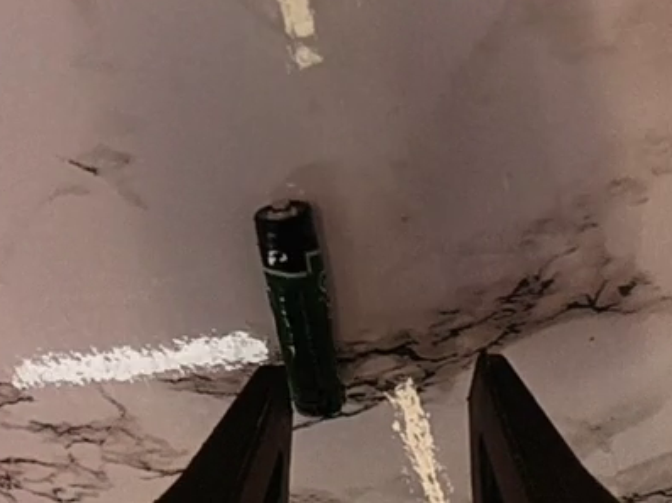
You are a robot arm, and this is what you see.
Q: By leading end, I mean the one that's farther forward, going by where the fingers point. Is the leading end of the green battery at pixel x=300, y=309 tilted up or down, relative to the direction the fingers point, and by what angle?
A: Up by 71 degrees.
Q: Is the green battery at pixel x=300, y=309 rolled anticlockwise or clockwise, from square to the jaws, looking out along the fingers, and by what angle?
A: Anticlockwise by 6 degrees.
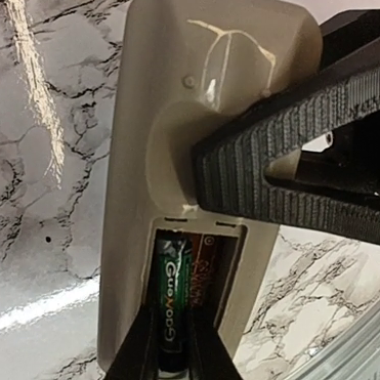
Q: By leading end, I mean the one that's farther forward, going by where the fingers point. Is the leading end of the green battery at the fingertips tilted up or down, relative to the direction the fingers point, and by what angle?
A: Up by 57 degrees.
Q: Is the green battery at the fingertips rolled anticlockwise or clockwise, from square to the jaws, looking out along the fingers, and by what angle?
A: Clockwise by 2 degrees.
